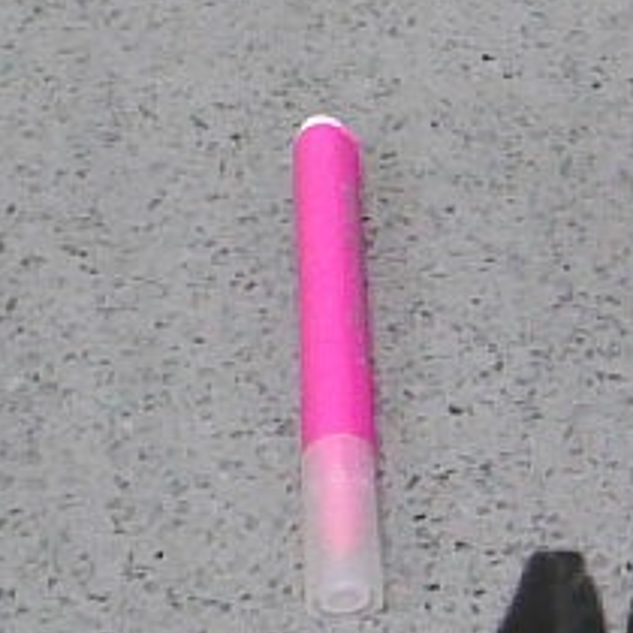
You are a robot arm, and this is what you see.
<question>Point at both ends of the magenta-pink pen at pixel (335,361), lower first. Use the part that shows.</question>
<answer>(342,614) and (327,115)</answer>
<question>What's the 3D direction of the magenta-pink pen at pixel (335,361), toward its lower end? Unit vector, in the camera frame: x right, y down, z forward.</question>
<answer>[0.02, 0.80, -0.60]</answer>
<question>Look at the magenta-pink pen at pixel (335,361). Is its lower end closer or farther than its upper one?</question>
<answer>closer</answer>
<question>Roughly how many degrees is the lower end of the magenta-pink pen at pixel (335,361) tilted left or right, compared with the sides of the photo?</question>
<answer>2 deg right</answer>
